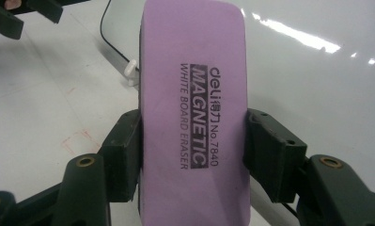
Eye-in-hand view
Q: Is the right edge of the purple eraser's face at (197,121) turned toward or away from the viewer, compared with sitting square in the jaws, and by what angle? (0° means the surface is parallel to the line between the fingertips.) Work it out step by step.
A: Normal (right, down, forward): (0.21, -0.05, -0.98)
Line between the fingertips: (1.00, 0.01, 0.07)
Result: 9 degrees away from the viewer
